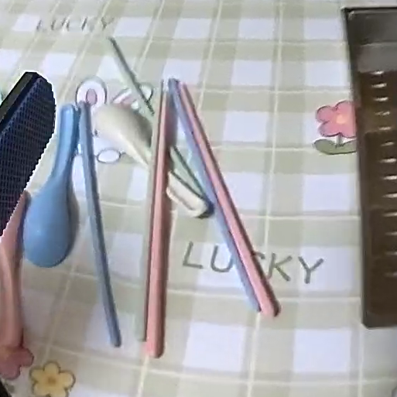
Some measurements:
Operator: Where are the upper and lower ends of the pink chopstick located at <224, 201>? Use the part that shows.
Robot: <179, 82> and <274, 316>
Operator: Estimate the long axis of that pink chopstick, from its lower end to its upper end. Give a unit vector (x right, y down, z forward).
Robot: [-0.28, -0.82, 0.51]
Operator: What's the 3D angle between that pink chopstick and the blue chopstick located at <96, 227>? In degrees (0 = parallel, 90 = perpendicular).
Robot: 4 degrees
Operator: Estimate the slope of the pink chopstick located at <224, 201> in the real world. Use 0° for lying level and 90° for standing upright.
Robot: 1 degree
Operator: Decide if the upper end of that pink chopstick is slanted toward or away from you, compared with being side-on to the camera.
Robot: away from me
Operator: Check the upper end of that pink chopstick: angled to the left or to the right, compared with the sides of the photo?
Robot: to the left
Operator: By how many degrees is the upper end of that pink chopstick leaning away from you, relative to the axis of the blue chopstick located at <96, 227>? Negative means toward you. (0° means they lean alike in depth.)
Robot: 2
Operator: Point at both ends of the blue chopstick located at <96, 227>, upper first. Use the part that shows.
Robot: <83, 104> and <117, 347>
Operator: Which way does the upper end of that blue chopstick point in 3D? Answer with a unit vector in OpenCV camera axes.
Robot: [-0.23, -0.85, 0.48]
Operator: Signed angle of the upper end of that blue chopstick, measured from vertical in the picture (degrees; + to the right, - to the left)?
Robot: -8
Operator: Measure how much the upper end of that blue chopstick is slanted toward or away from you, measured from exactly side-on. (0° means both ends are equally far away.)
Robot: away from me by 29 degrees
